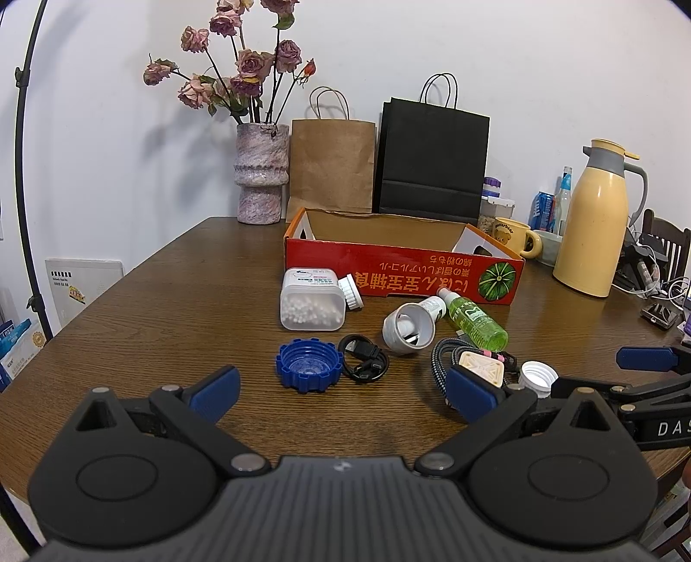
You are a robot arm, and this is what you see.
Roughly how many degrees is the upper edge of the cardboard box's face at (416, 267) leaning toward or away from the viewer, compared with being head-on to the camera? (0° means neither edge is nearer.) toward by 24 degrees
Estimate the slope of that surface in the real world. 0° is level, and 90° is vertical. 87 degrees
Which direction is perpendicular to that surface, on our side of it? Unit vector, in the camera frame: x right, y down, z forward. [0.03, 0.43, -0.90]
